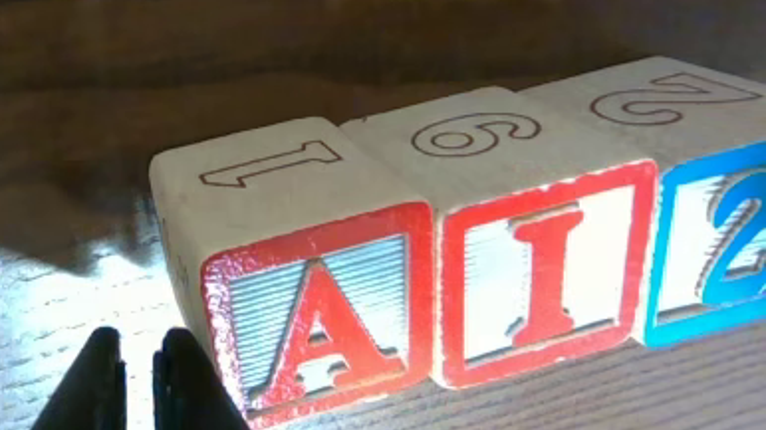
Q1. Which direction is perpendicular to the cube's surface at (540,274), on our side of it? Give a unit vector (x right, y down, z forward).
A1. (0.46, 0.44, -0.77)

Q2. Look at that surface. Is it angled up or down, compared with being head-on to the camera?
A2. Down.

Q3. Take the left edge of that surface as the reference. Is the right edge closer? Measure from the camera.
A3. No.

